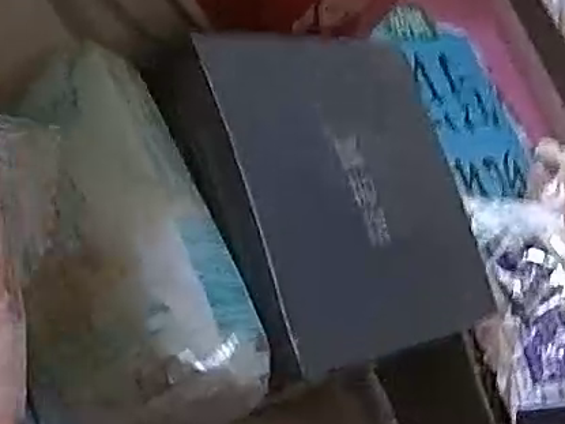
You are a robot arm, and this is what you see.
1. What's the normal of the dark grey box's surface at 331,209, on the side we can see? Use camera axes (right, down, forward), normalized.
(0.61, -0.39, -0.69)
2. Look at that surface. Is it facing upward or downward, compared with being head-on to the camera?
Up.
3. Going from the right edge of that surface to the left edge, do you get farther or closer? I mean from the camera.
Closer.
